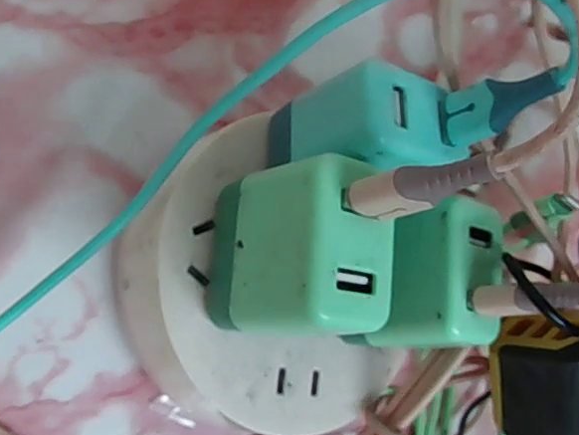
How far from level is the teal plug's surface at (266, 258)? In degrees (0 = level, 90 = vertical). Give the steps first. Normal (right, down, forward): [-0.74, -0.14, -0.66]
Up: [0.53, -0.12, -0.84]
Result: 80 degrees.
